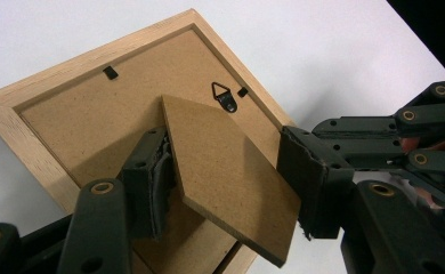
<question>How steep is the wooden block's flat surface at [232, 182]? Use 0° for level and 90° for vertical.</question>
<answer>37 deg</answer>
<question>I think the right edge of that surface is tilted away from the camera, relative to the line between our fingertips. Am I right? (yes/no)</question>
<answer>yes</answer>
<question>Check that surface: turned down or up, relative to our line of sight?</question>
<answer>up</answer>
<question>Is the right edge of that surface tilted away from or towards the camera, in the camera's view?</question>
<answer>away</answer>
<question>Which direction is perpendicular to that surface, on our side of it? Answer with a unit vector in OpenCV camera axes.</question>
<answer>(0.36, -0.83, -0.43)</answer>
